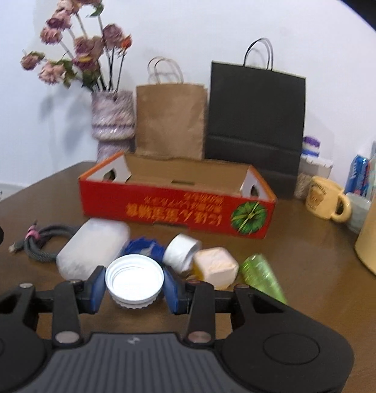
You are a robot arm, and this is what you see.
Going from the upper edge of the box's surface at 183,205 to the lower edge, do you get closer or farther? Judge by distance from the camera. farther
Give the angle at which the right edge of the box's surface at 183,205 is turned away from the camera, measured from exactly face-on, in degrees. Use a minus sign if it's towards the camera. -6
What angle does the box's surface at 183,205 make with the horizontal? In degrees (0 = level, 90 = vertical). 87°
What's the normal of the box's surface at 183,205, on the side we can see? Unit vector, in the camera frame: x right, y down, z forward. x=-0.07, y=0.42, z=-0.91
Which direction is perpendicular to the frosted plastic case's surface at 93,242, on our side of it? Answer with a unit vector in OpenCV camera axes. x=0.09, y=-0.88, z=-0.46
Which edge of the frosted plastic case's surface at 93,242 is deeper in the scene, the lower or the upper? the upper edge
